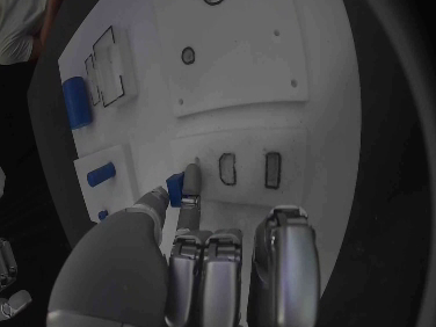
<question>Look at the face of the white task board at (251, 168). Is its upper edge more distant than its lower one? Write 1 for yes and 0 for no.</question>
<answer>0</answer>
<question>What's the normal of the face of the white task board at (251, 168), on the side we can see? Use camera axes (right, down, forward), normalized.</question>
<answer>[-0.26, 0.21, -0.94]</answer>
